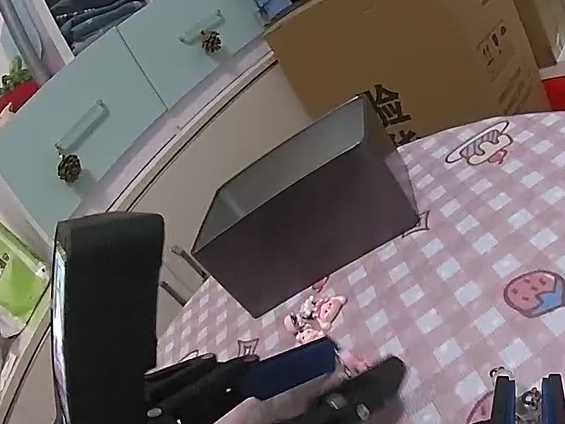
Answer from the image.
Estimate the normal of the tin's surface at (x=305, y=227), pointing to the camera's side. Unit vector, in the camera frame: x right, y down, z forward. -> x=-0.10, y=0.50, z=-0.86
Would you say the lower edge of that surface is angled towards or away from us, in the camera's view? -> Away from us.
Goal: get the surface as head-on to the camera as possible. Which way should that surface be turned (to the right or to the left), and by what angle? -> Turn it 4° to the right.
